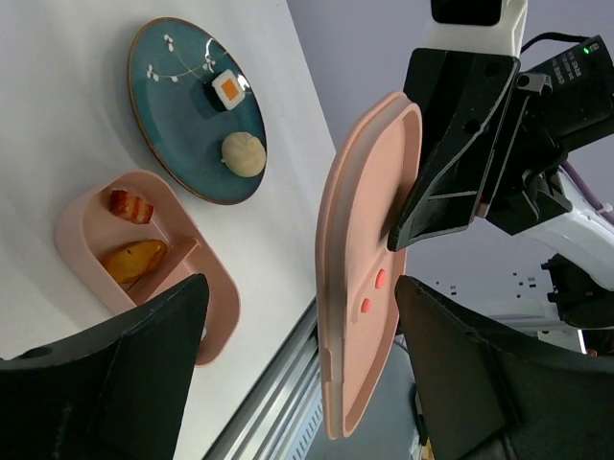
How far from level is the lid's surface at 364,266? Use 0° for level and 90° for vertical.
22°.
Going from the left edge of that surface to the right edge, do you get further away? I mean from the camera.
Yes.
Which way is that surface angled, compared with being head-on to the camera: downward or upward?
Down.
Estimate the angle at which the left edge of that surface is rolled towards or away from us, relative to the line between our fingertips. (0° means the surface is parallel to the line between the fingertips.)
Towards by 64°.
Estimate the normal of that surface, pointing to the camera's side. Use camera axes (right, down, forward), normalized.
(0.90, 0.20, -0.39)
